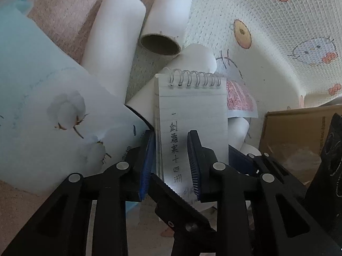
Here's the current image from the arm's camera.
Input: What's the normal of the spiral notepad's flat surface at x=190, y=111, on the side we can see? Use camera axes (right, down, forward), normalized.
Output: x=0.29, y=0.19, z=-0.94
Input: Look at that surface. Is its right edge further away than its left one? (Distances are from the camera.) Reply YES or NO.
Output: YES
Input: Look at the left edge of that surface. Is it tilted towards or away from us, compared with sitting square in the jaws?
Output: Towards
